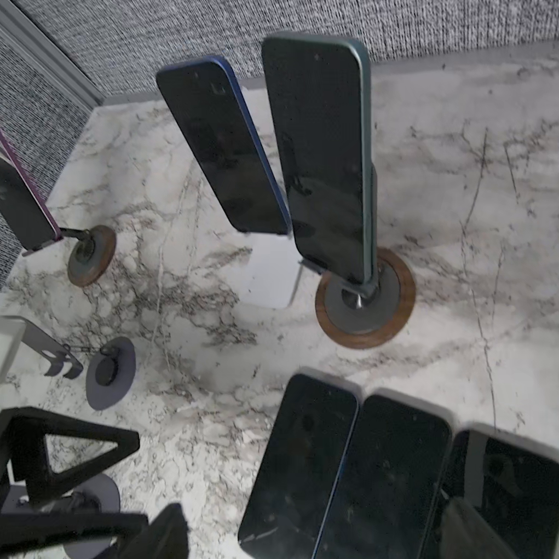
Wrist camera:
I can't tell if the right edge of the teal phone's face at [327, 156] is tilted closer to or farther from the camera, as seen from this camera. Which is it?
Closer to the camera
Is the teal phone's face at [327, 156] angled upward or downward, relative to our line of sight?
Downward
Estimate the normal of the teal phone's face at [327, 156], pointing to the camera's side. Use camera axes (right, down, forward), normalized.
x=-0.68, y=0.59, z=-0.44
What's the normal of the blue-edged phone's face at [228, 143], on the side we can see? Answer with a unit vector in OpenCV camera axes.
x=-0.44, y=0.73, z=-0.53
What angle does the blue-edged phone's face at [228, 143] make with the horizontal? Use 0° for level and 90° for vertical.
71°
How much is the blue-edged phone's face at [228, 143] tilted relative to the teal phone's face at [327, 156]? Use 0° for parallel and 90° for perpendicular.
17°
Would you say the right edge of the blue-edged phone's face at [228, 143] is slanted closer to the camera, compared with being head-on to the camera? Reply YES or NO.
YES
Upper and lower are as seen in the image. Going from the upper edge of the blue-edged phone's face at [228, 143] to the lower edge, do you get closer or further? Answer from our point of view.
Further
